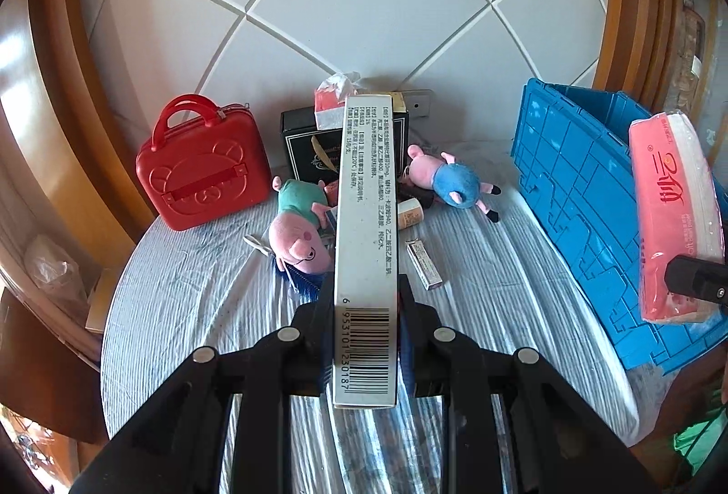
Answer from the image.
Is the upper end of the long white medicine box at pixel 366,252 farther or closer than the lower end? farther
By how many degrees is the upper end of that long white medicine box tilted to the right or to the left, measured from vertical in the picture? 1 degree right
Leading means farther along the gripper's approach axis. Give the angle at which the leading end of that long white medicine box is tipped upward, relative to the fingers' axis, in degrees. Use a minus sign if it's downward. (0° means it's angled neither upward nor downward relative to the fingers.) 56
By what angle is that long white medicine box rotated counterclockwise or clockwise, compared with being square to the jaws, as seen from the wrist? 1 degree CW
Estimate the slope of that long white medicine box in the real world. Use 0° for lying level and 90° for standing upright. 25 degrees
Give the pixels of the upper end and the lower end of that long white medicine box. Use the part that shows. 368,94 and 363,408
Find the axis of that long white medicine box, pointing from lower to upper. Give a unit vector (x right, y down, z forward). (0.02, -0.98, 0.20)
